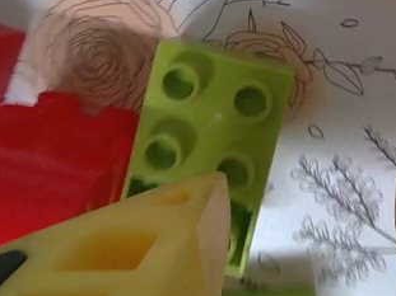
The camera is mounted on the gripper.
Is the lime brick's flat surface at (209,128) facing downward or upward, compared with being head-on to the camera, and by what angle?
downward by 10°
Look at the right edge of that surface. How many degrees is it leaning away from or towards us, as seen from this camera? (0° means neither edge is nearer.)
towards us by 8°
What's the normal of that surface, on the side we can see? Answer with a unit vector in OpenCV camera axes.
[-0.15, 0.21, -0.97]
